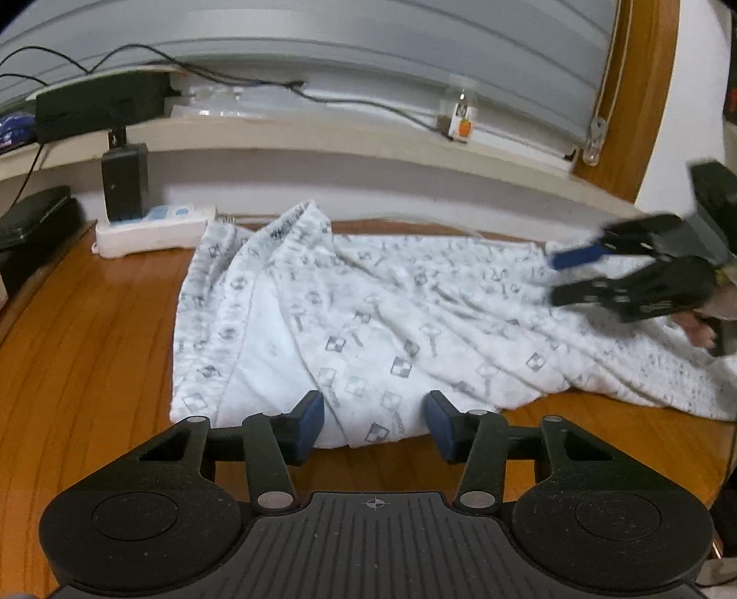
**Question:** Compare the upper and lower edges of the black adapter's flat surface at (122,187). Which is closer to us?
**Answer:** The upper edge.

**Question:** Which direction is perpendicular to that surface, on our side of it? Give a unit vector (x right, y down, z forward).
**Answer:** (0.40, 0.58, -0.71)

